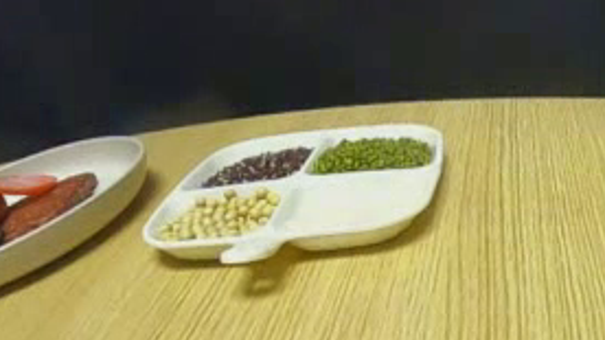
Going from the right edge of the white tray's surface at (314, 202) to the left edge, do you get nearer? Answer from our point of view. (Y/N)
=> N
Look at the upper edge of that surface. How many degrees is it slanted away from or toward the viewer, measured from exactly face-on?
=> 66° away from the viewer
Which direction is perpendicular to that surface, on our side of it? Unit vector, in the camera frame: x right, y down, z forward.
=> (-0.19, -0.92, -0.35)
